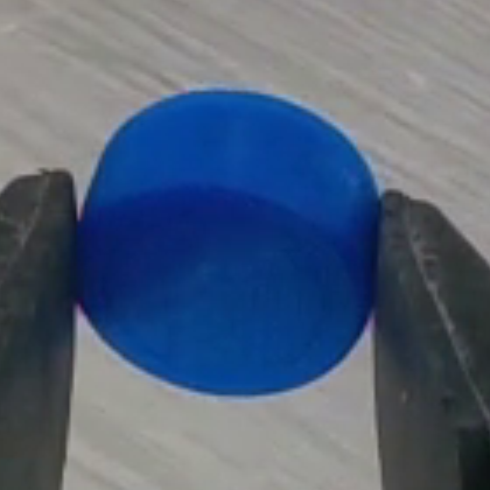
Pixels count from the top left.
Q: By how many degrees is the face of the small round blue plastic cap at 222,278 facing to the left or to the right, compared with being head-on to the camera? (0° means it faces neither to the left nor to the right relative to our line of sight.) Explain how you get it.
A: Normal (right, down, forward): [-0.09, 0.58, -0.81]
Result: to the left by 7°
